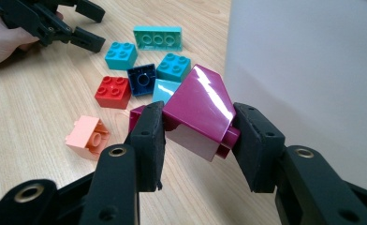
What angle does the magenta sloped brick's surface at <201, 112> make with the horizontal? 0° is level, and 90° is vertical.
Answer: 8 degrees
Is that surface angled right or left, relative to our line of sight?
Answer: right
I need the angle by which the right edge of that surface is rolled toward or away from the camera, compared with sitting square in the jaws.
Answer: away by 4 degrees
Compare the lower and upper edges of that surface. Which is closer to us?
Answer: lower
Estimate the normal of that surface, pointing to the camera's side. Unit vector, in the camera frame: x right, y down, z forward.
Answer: [0.08, -0.56, -0.83]
